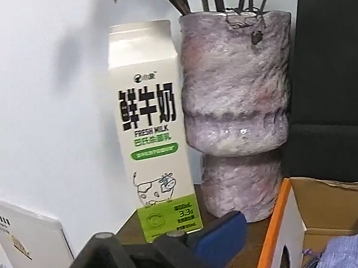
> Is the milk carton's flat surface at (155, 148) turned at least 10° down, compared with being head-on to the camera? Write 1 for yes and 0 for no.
1
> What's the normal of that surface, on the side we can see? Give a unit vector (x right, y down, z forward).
(0.16, 0.28, -0.95)
